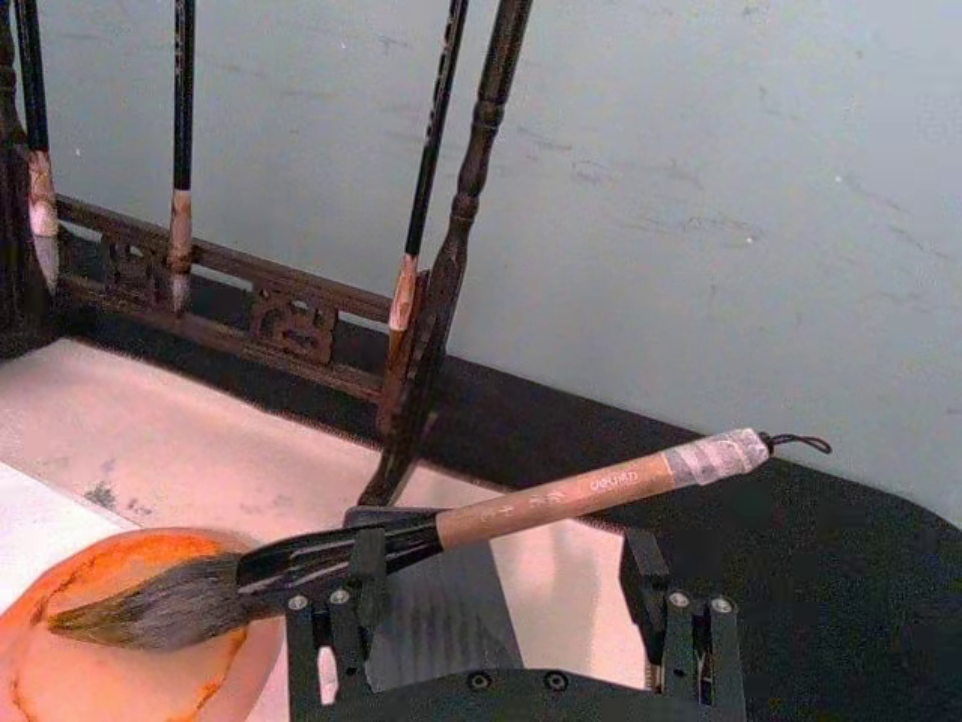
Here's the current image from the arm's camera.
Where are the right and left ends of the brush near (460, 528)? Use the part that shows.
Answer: (822, 428) and (49, 638)
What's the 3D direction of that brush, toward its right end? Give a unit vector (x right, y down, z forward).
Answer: [0.96, -0.27, -0.02]
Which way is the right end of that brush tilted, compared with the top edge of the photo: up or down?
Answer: Up
